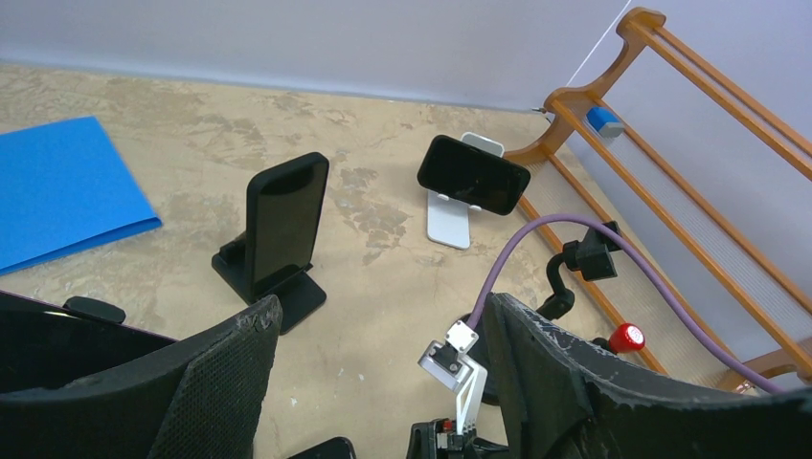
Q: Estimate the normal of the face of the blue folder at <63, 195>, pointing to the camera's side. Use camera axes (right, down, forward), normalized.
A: [0.31, -0.55, -0.77]
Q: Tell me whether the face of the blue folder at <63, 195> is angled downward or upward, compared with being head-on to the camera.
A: up
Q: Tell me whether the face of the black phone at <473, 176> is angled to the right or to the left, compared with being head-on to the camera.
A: right
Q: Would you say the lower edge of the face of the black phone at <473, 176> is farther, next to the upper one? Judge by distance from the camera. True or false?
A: true
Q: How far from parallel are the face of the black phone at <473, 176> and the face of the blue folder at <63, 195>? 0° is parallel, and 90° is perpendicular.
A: 64 degrees
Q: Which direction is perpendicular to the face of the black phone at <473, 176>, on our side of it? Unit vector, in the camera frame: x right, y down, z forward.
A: [0.09, 0.47, -0.88]
